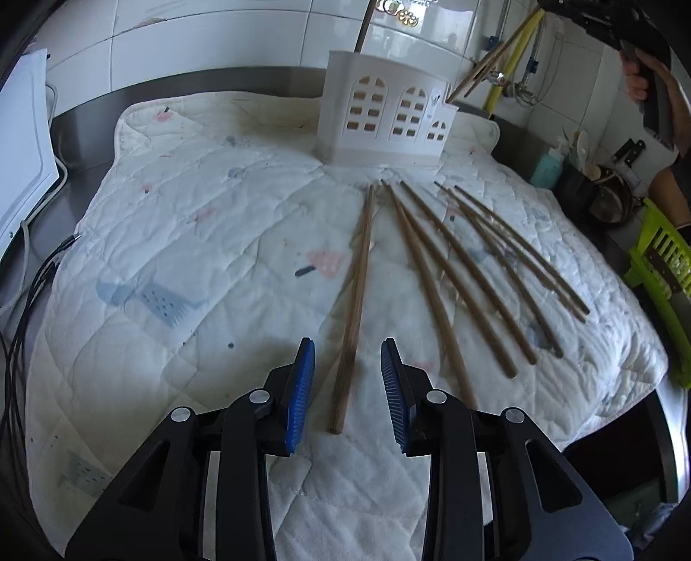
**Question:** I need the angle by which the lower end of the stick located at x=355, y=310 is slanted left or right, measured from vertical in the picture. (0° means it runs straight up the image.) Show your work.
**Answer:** Ends: lower x=335, y=434; upper x=373, y=186
Result: left by 9°

